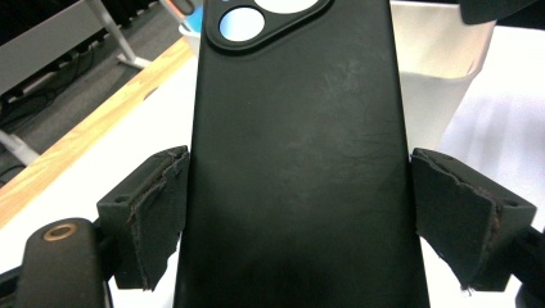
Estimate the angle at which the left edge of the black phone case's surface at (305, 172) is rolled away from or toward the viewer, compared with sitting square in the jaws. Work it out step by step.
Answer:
Normal (right, down, forward): [-0.06, -0.25, -0.97]
Line between the fingertips: [1.00, 0.00, 0.00]
Result: Away by 4°.
